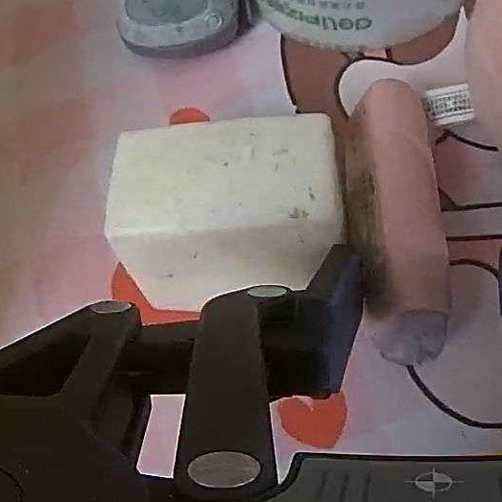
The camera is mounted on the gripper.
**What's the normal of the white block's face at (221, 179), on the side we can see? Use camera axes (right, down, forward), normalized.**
x=-0.20, y=-0.40, z=-0.89

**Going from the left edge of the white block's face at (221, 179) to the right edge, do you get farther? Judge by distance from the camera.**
No

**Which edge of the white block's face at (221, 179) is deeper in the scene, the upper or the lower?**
Upper

